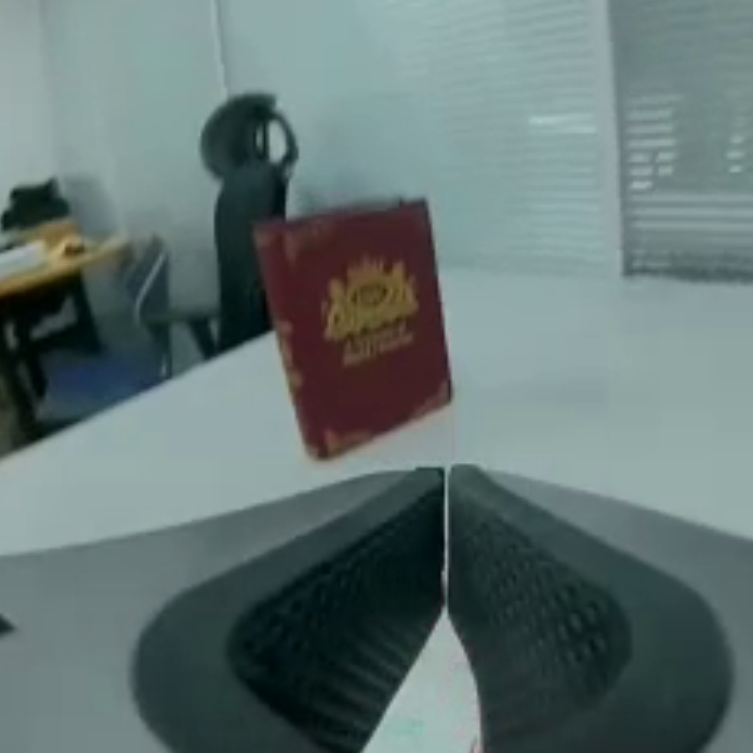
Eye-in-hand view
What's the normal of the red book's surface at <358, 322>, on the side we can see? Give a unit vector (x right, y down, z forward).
(0.44, 0.32, -0.84)
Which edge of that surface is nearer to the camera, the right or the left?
the left edge
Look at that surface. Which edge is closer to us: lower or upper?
the upper edge
